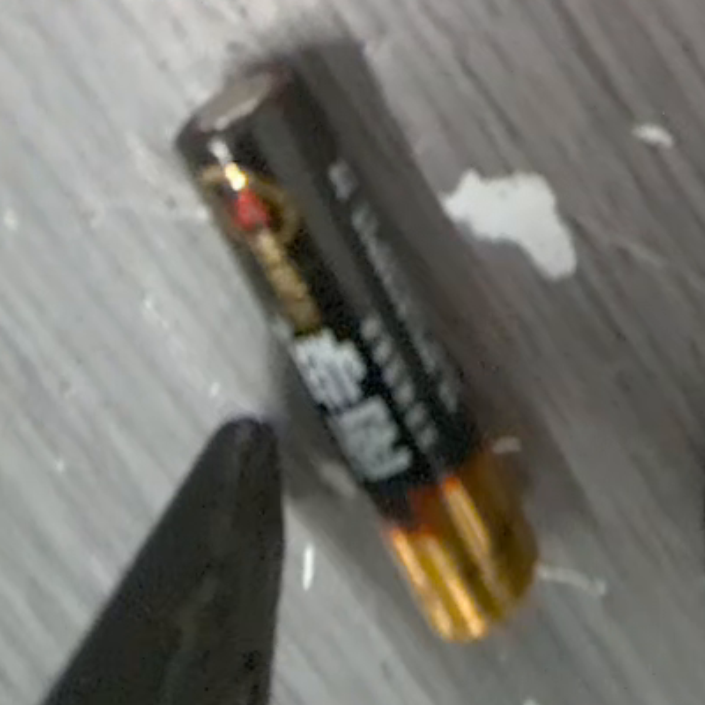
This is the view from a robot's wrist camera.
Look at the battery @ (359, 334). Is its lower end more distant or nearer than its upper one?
more distant
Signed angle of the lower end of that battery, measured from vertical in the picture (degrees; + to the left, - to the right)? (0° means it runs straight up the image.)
-26
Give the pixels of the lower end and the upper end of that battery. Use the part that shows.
(499, 623) and (235, 80)
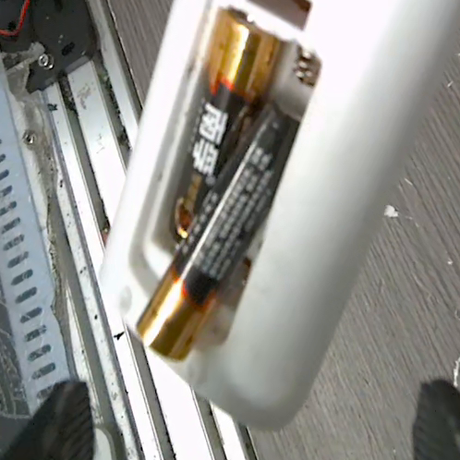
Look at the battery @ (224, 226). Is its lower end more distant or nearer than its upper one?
more distant
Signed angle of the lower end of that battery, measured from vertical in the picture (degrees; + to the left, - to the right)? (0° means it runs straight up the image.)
27
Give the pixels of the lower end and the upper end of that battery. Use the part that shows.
(159, 354) and (283, 111)
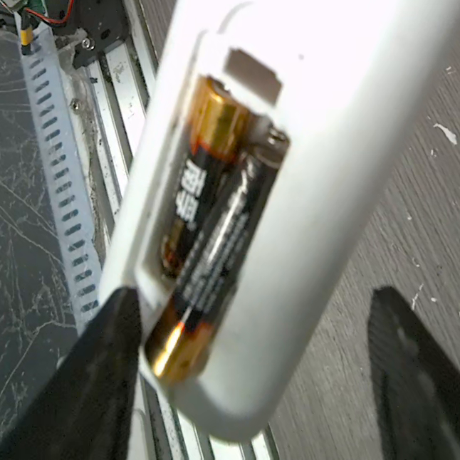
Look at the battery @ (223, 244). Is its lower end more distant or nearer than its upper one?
more distant
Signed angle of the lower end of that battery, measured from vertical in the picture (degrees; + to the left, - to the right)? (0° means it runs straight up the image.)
24
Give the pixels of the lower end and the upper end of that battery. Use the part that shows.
(162, 382) and (274, 129)
